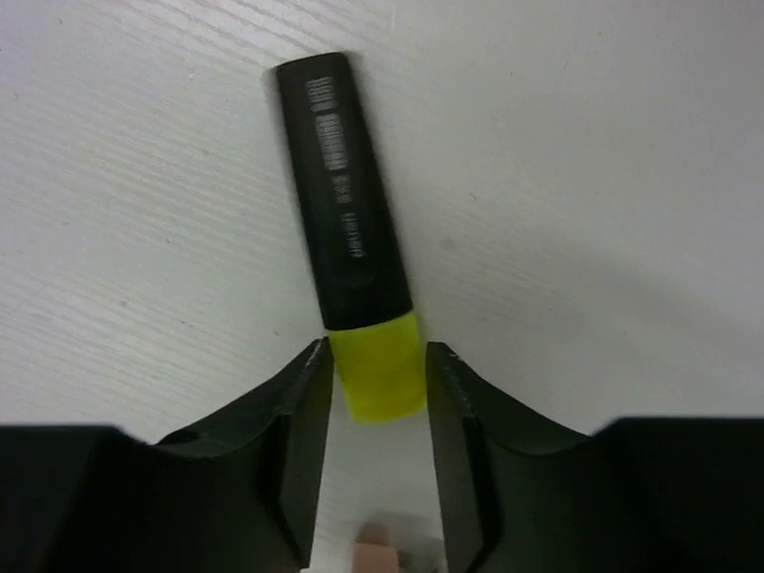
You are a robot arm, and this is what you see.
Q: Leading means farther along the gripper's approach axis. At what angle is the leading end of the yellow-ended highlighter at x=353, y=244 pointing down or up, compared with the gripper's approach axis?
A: Up by 57°
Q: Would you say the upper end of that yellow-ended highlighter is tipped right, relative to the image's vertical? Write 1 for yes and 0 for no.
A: 0
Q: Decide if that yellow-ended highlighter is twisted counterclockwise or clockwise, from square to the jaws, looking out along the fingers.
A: Counterclockwise
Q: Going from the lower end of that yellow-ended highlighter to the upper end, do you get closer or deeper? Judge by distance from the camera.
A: Closer
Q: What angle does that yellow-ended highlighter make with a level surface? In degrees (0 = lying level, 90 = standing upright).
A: 1°
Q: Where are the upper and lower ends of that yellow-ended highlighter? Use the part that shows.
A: x=310, y=57 and x=394, y=419
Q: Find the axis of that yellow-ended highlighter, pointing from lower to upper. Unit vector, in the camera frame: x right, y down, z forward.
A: x=-0.21, y=-0.94, z=-0.28
